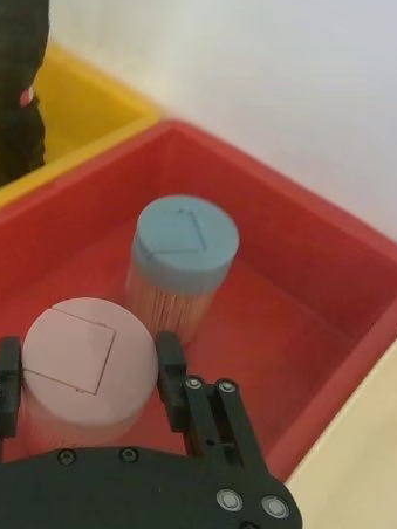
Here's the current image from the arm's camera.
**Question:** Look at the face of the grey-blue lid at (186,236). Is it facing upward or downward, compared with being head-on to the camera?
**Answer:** up

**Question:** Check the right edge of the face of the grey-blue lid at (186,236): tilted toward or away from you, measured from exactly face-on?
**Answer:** away

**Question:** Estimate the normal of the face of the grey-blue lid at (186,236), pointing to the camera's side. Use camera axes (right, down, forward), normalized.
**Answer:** x=0.21, y=-0.60, z=-0.78

